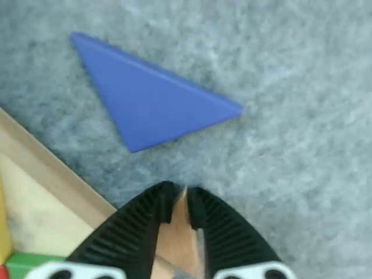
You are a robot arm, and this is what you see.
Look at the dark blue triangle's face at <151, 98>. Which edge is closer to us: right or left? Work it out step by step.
Normal (right, down, forward): [-0.13, 0.34, -0.93]
Result: right

